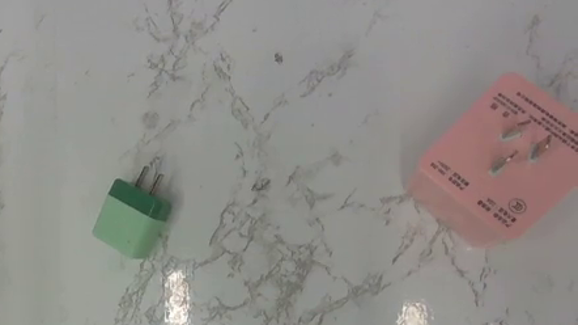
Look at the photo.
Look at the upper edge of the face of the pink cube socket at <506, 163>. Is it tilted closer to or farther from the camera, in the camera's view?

Farther

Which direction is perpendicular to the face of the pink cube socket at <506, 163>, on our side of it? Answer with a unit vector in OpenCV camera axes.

[-0.12, -0.25, -0.96]

